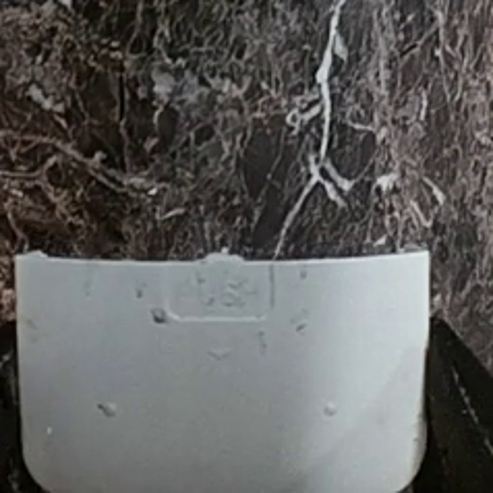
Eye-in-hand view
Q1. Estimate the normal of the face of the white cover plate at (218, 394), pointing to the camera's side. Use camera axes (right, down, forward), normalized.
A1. x=0.04, y=0.16, z=-0.99

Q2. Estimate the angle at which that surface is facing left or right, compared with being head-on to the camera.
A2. 0 degrees

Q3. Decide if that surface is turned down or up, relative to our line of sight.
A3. down

